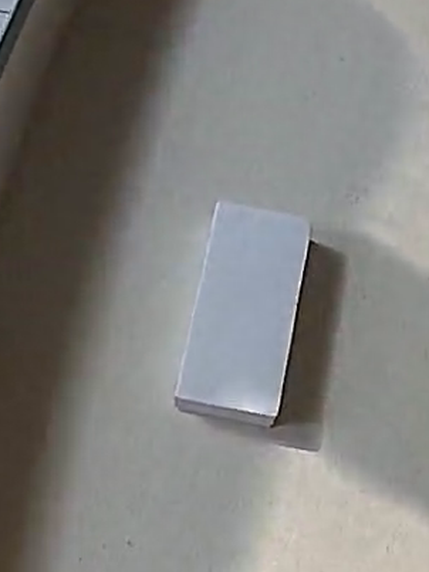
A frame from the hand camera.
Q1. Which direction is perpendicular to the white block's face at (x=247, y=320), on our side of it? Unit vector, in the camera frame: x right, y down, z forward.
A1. (0.04, -0.37, -0.93)

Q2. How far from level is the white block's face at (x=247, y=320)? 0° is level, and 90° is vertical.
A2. 3 degrees

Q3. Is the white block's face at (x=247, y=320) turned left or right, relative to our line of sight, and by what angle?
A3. 5 degrees right

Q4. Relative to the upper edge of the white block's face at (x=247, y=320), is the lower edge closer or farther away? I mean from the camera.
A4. closer

